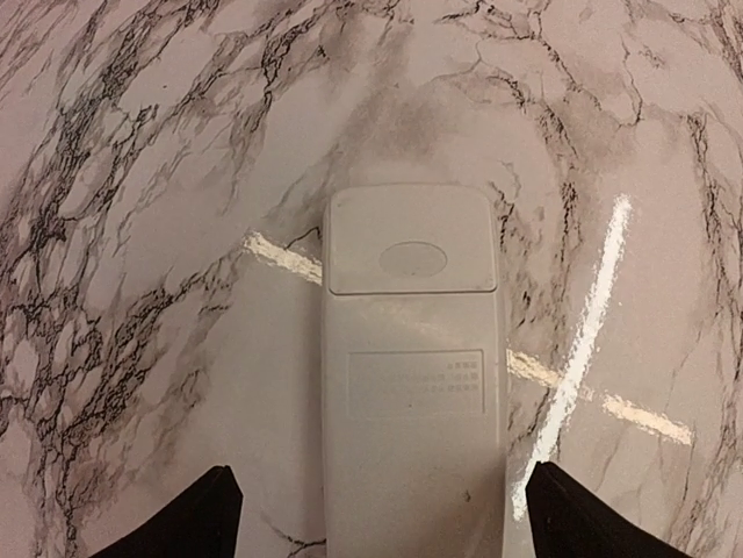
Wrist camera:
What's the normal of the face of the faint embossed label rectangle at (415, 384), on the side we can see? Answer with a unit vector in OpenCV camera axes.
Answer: [-0.06, -0.17, -0.98]
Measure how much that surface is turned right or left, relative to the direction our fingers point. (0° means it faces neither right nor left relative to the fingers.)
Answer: 2° left
